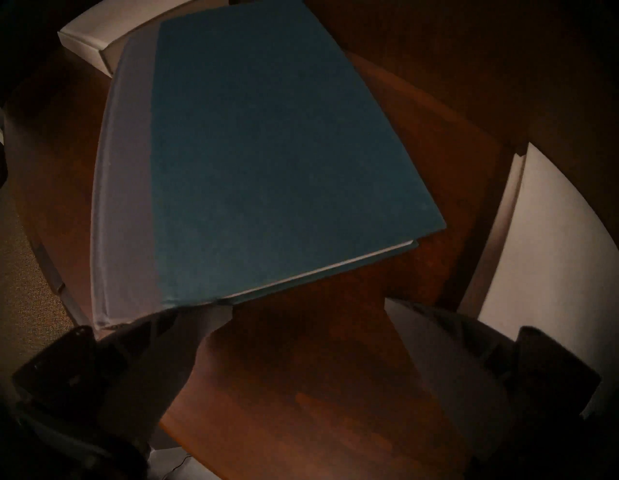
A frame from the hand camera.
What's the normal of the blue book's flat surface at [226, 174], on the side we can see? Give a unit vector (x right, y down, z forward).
x=0.05, y=-0.29, z=-0.95
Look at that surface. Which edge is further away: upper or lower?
Upper
